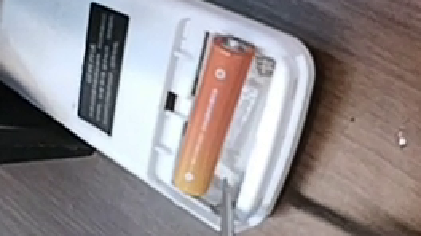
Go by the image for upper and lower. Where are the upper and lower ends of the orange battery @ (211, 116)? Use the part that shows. (235, 37) and (188, 194)
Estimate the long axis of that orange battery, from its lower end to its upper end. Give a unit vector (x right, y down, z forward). [0.27, -0.89, -0.37]
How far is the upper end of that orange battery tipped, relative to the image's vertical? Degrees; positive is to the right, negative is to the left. 17
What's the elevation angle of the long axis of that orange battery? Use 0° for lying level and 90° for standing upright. 5 degrees
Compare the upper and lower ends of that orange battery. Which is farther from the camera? The lower end
